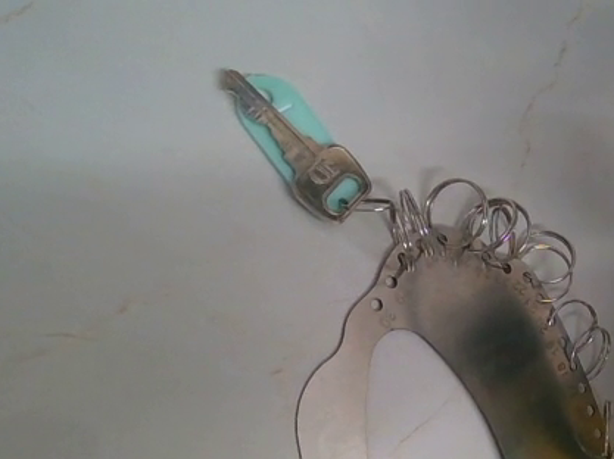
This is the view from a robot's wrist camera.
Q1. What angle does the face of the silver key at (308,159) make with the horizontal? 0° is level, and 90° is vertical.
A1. 1 degree

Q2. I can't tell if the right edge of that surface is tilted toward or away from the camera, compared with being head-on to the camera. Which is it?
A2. away

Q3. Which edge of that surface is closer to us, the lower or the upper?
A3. lower

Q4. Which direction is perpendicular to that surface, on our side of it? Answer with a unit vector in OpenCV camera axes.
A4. (0.37, -0.32, -0.87)

